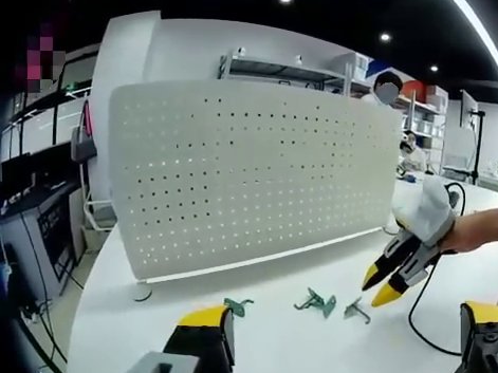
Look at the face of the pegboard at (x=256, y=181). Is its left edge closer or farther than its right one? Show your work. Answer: Normal (right, down, forward): [0.26, 0.22, -0.94]
Result: Closer
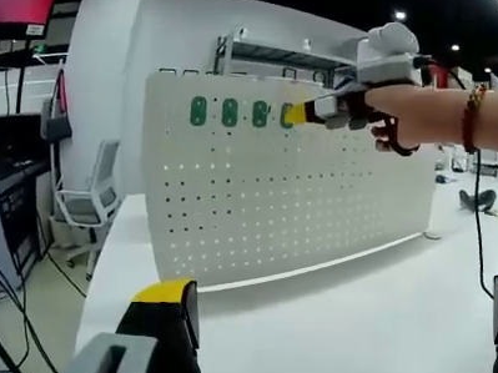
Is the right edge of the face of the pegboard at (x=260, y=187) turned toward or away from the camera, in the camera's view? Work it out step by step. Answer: Normal (right, down, forward): [0.29, 0.22, -0.93]
Result: Away
